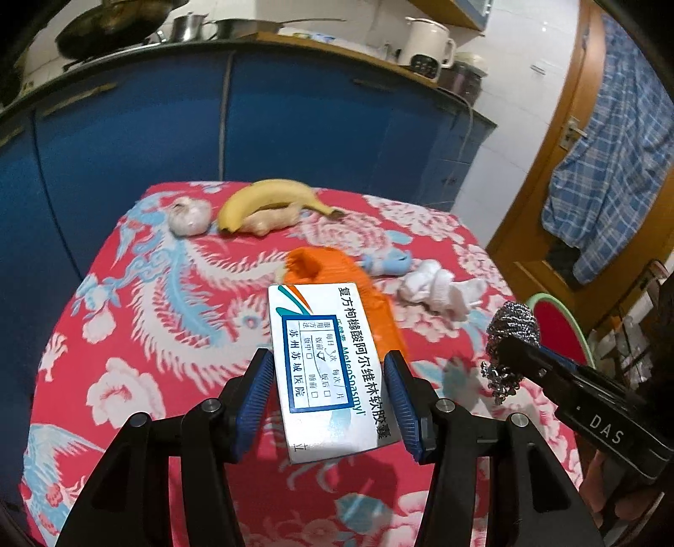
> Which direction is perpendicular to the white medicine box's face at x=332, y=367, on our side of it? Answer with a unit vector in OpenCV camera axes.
[0.23, -0.65, -0.72]
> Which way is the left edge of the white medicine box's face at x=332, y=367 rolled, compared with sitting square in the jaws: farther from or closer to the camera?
closer to the camera
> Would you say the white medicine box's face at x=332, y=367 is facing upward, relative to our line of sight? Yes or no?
yes
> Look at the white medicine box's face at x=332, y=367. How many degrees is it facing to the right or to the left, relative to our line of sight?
13 degrees to the right
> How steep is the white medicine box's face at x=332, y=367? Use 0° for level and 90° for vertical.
4 degrees
